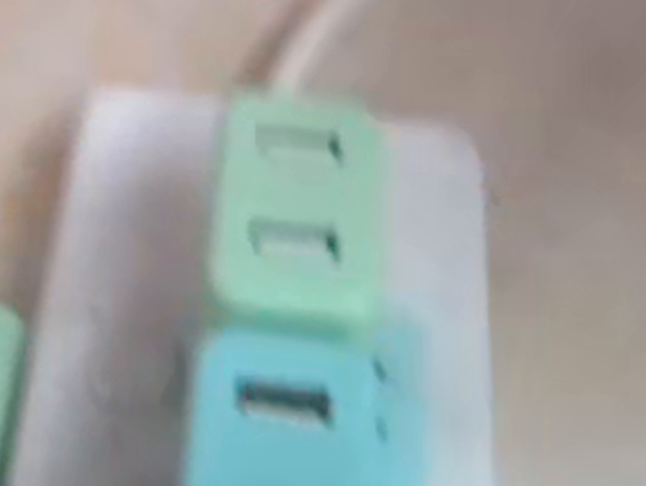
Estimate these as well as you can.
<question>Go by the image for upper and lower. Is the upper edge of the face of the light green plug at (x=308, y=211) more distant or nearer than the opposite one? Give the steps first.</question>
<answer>Normal (right, down, forward): [0.11, -0.63, -0.77]
Result: More distant.</answer>
